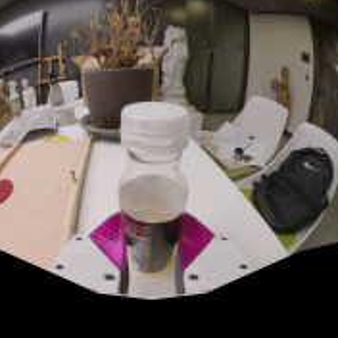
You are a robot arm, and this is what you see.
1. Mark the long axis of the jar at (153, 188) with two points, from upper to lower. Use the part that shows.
(155, 102) and (150, 272)
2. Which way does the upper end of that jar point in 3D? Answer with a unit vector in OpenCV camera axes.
x=0.06, y=-0.89, z=-0.46
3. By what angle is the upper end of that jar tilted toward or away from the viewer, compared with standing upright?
away by 8 degrees
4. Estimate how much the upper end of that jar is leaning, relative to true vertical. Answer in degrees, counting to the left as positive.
1
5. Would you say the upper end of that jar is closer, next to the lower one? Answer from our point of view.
yes
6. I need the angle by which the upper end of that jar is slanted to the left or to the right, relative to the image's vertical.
right by 2 degrees
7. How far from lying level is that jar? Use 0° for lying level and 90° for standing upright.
82 degrees
